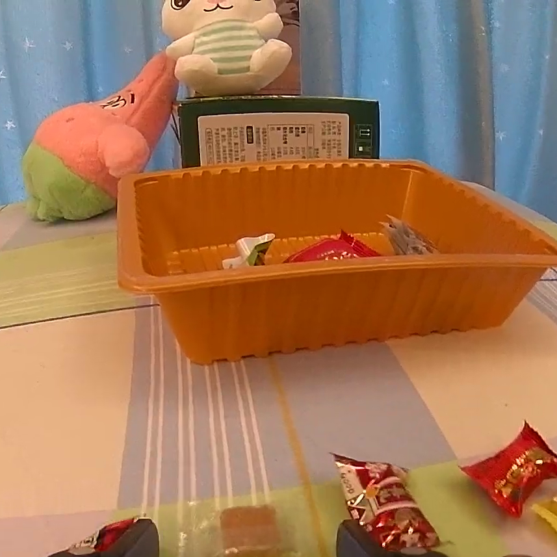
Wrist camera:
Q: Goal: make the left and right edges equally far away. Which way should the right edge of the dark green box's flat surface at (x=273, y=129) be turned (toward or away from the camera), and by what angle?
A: turn it 13 degrees toward the camera
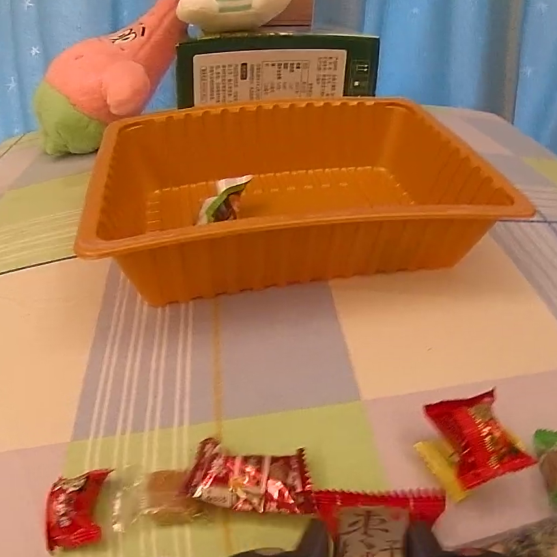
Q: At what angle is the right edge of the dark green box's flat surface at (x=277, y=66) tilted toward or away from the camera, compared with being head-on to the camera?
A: 8 degrees away
